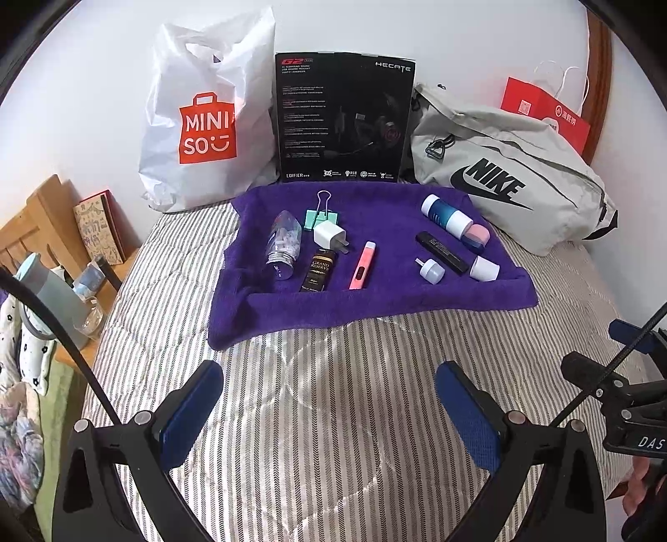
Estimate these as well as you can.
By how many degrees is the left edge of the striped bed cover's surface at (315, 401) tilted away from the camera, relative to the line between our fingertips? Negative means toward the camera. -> 0
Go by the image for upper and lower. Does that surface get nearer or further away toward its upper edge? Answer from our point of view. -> Further away
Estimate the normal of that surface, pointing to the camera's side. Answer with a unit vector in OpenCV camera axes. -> x=0.03, y=-0.68, z=-0.73
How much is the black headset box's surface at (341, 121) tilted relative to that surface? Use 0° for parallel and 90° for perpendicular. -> 89 deg
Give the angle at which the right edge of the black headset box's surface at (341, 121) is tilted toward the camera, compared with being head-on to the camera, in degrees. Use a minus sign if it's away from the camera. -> -6
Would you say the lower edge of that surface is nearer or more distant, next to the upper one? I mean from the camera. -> More distant
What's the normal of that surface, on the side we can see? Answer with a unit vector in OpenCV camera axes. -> x=0.07, y=0.72, z=-0.69
